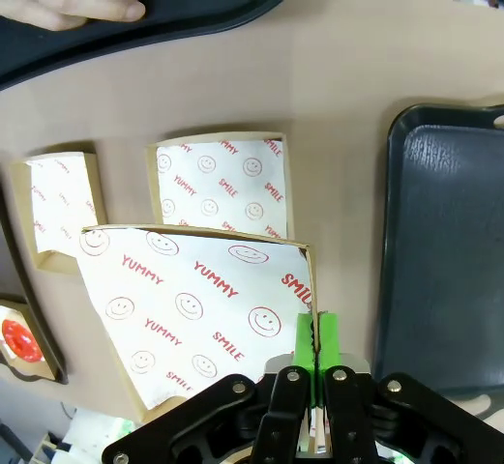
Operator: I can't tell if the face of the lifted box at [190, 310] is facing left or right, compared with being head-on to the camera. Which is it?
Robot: Left
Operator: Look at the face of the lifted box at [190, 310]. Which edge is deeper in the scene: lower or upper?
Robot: The lower edge
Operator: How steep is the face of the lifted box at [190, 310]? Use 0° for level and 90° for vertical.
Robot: 5°
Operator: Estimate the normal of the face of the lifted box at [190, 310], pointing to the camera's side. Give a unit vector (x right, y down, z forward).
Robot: (-0.23, 0.33, -0.92)
